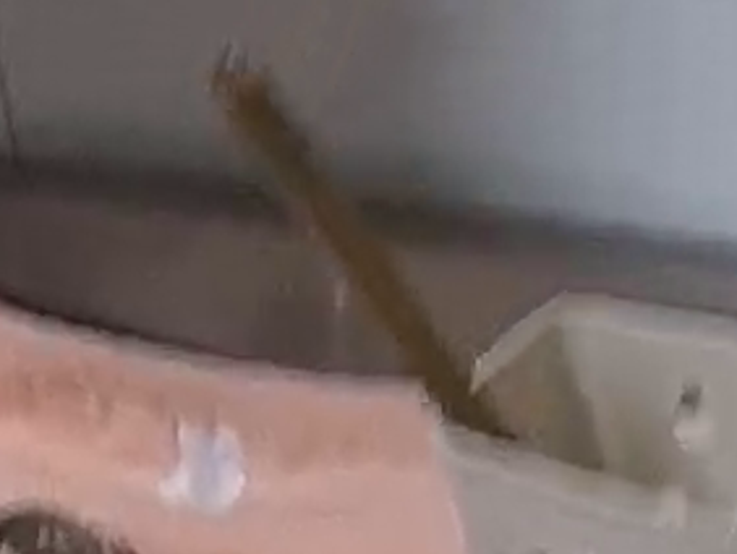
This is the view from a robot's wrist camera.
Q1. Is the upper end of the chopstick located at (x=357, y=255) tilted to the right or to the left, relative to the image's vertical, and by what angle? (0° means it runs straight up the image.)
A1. 36 deg left

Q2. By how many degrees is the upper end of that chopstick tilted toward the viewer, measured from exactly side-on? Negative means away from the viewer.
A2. 28

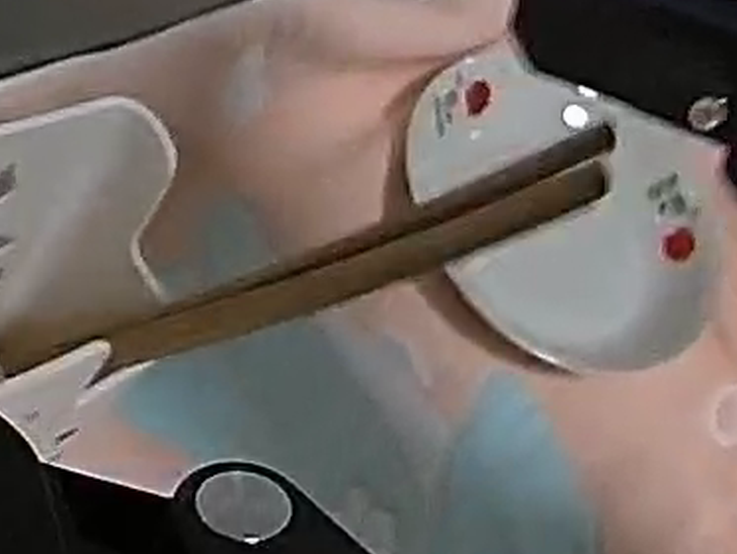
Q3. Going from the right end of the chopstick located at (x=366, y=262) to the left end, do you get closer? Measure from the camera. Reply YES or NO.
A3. NO

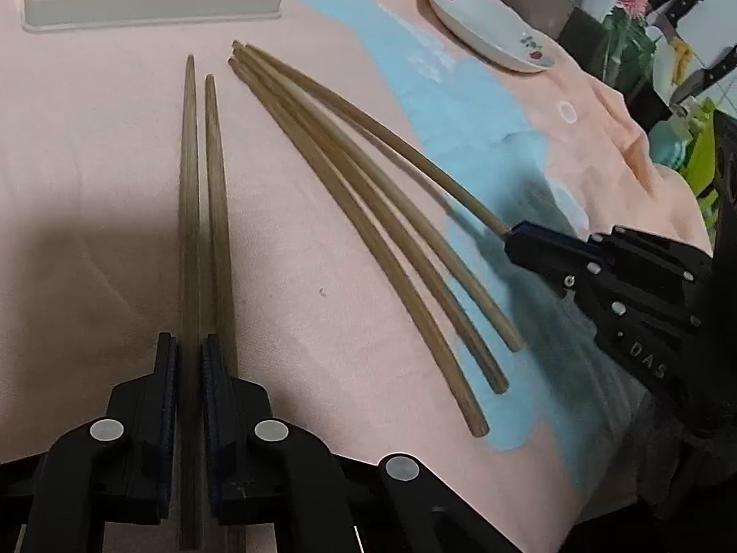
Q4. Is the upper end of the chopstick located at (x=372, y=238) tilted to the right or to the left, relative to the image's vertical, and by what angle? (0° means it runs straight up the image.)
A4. 33 deg left

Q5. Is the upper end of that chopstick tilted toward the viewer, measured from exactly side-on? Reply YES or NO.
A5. NO

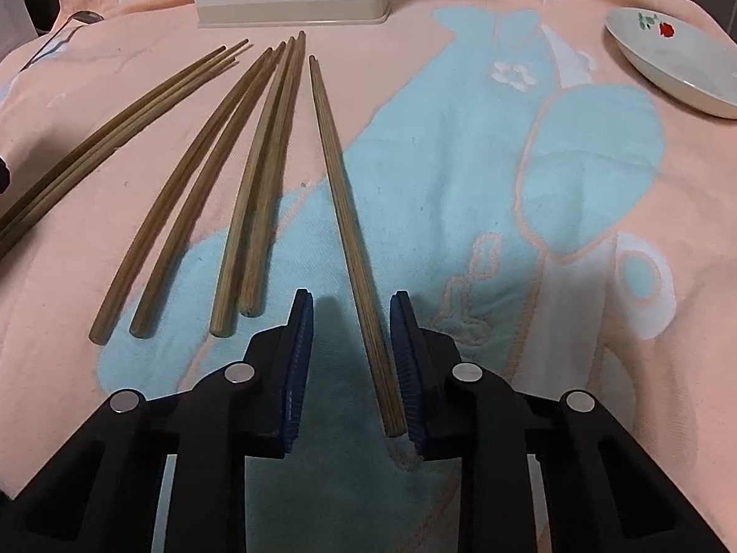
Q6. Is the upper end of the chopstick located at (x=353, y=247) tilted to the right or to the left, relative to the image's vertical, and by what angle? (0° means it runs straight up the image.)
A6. 12 deg left

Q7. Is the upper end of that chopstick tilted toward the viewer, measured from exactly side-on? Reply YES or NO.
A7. NO

